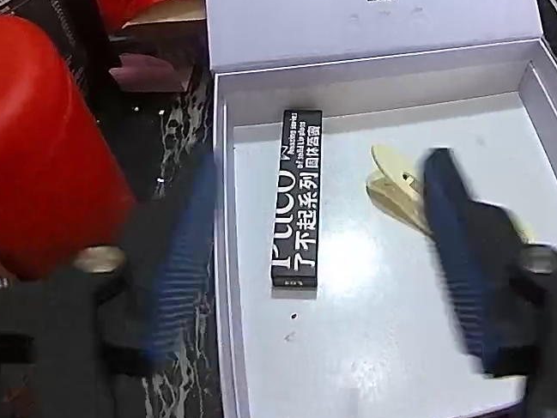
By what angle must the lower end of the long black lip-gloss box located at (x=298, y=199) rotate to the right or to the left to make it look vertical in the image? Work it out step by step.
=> Ends: lower (x=293, y=289); upper (x=303, y=109)
Result: Turn it 3 deg to the right.
